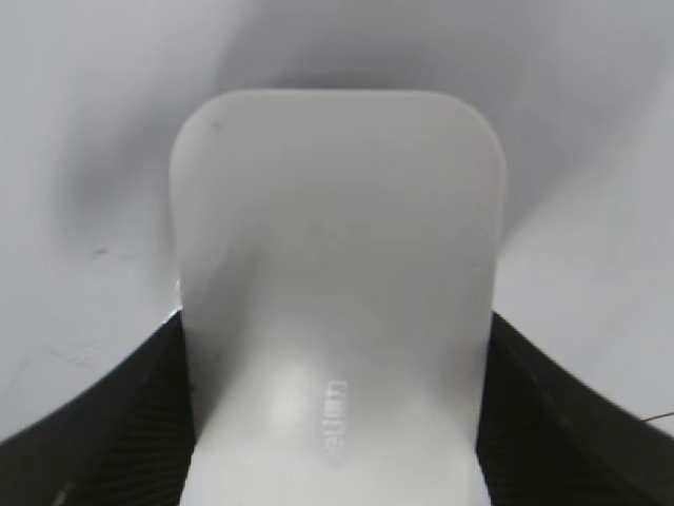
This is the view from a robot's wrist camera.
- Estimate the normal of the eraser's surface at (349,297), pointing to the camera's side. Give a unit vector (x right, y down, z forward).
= x=-0.01, y=0.26, z=-0.97
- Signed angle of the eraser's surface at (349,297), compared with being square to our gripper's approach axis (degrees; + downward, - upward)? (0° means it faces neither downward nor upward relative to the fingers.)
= -12
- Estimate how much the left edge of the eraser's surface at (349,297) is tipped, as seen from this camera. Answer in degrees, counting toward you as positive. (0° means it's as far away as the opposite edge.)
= 1
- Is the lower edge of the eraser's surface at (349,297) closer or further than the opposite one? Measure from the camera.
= further
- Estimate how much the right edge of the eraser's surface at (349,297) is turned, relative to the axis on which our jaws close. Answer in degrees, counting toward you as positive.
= 2
